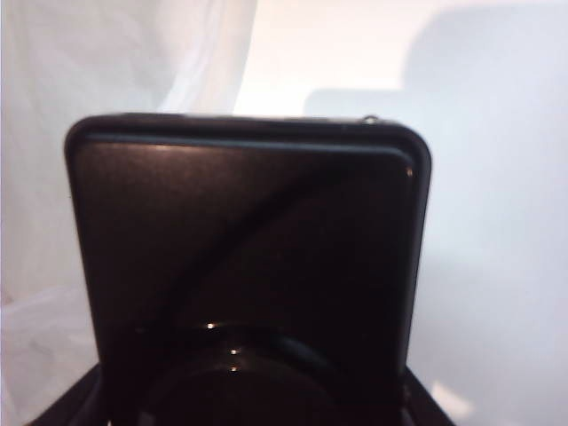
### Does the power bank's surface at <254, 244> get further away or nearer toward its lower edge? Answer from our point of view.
Further away

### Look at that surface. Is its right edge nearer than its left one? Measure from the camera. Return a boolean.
True

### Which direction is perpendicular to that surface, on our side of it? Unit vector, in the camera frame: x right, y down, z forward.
[-0.11, 0.29, -0.95]

